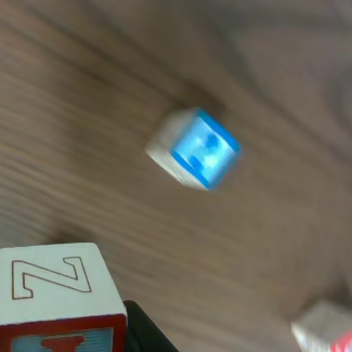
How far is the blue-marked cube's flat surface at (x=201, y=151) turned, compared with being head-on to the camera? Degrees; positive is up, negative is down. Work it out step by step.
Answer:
Normal (right, down, forward): (0.42, 0.08, -0.91)
Result: -1
